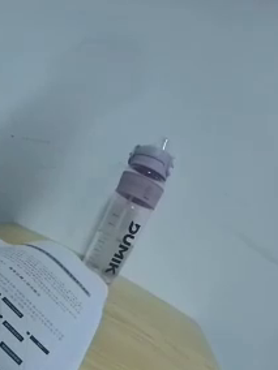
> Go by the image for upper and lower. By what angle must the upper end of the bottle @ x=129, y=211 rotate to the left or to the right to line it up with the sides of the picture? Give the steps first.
Ends: upper x=161, y=136; lower x=96, y=278
Result: turn it 25 deg left
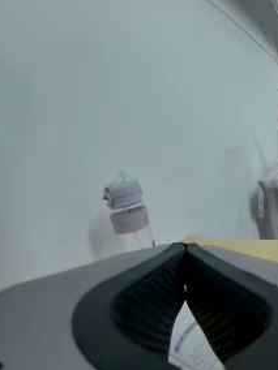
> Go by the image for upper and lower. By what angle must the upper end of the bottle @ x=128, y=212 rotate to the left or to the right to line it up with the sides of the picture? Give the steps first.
Ends: upper x=116, y=175; lower x=141, y=250
Result: turn it 18 deg right
